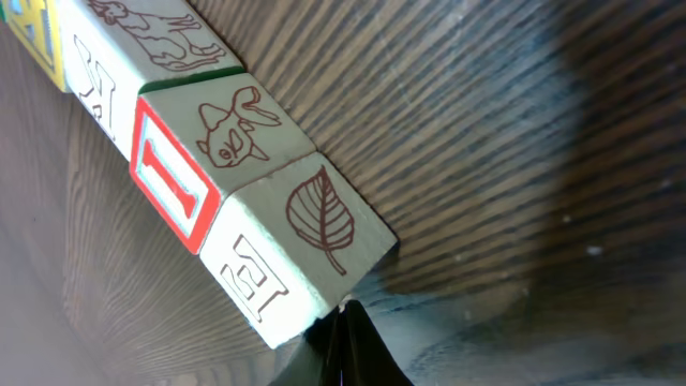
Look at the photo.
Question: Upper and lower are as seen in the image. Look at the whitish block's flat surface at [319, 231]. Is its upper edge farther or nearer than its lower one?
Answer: farther

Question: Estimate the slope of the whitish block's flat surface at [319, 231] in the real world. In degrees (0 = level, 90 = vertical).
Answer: 83 degrees

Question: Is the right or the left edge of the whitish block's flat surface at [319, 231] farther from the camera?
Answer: the right edge

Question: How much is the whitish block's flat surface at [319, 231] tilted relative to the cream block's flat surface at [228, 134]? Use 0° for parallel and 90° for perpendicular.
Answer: 2 degrees

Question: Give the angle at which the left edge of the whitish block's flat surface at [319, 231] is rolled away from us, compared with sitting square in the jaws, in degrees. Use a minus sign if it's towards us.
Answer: -25

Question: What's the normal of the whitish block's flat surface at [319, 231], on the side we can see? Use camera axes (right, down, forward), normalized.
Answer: x=0.43, y=-0.49, z=-0.76

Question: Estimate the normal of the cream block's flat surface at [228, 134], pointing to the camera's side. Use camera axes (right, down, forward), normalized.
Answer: x=0.40, y=-0.49, z=-0.77

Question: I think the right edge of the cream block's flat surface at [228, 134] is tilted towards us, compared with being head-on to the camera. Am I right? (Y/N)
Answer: N

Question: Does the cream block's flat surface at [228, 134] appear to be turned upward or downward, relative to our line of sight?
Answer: upward

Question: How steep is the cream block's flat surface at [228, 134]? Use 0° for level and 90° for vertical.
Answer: 82 degrees

